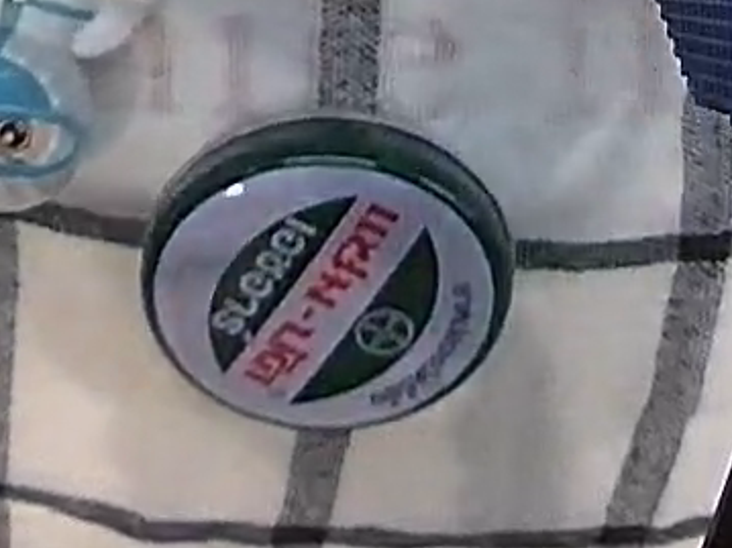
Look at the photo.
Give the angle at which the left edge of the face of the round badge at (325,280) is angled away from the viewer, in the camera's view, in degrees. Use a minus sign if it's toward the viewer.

3

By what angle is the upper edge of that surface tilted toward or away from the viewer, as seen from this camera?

toward the viewer by 28°

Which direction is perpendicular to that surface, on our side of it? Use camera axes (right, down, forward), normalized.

(-0.01, 0.46, -0.89)

